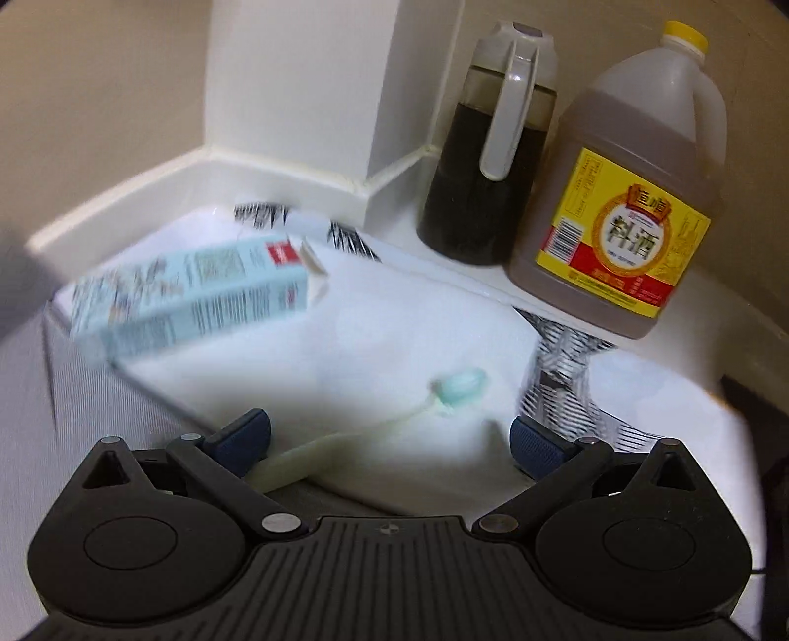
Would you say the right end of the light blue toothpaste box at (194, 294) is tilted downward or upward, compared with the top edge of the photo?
upward
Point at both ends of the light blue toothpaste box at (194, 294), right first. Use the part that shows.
(323, 266) and (70, 330)
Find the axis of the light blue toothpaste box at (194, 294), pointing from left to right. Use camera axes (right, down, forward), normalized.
x=0.84, y=-0.23, z=0.50
